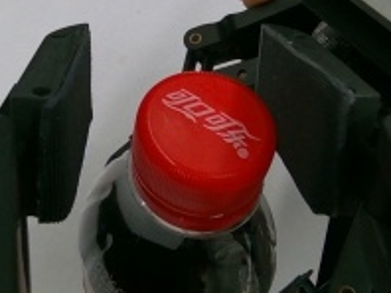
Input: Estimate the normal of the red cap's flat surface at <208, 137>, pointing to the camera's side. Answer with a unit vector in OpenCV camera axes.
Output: (0.16, -0.55, -0.82)
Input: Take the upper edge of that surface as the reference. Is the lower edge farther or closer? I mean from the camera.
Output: closer
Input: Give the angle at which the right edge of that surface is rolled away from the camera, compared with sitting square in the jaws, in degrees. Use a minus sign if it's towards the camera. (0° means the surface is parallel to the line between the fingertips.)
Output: 4
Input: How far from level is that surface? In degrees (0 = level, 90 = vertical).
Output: 7°
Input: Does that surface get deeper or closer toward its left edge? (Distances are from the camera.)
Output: closer
